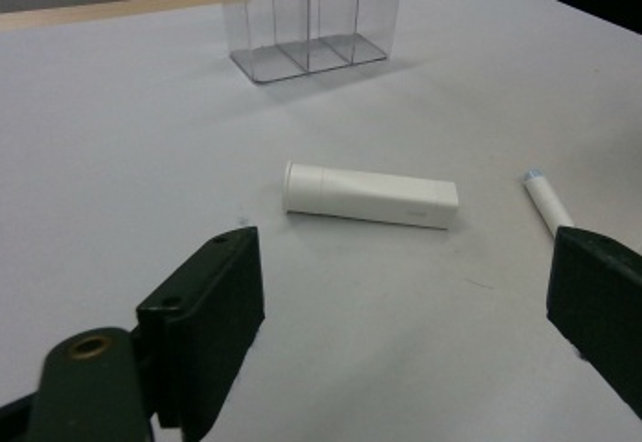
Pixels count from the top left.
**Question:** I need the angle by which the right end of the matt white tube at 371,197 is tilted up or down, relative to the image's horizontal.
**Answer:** 7 degrees down.

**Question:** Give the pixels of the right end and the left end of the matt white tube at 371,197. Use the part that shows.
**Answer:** 458,208 and 283,187

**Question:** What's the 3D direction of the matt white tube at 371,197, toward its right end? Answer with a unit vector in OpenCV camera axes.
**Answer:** x=0.99, y=0.11, z=-0.03

